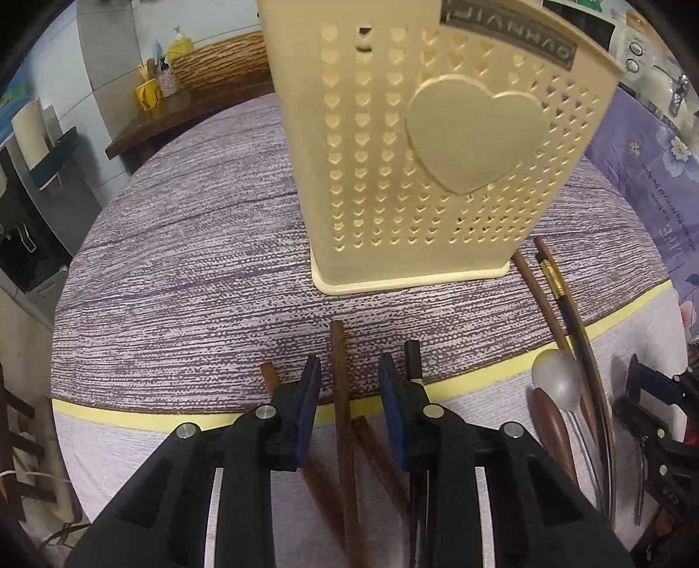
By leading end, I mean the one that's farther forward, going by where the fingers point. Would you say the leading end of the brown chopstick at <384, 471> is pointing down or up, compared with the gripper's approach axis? up
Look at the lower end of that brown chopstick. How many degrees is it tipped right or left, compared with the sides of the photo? right by 28 degrees
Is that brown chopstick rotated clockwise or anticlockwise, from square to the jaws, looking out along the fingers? anticlockwise
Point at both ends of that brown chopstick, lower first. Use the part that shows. <413, 523> and <356, 417>
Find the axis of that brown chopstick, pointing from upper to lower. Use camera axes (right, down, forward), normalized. (0.43, 0.78, -0.46)
